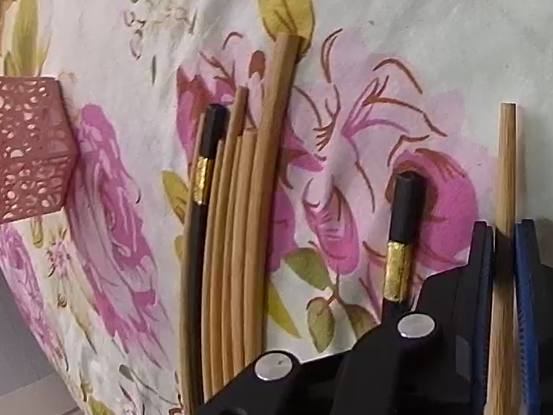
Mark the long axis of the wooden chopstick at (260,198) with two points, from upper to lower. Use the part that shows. (289,32) and (253,365)
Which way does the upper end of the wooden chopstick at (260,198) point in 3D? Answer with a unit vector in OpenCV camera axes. [0.13, -0.92, -0.37]
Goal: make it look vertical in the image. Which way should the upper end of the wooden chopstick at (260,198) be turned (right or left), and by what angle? Turn it 6° left.
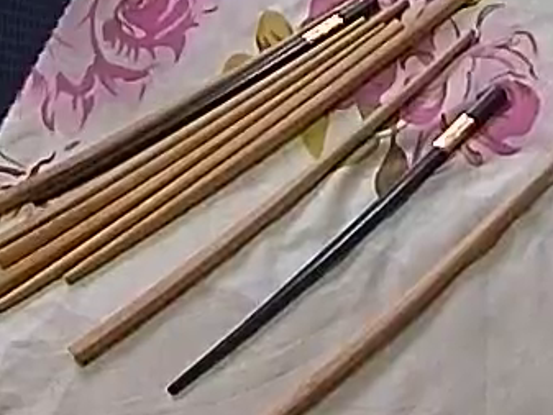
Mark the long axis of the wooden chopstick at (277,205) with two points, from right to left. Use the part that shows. (473,34) and (74,359)
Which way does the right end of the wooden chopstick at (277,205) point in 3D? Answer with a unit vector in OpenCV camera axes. [0.74, -0.66, 0.15]
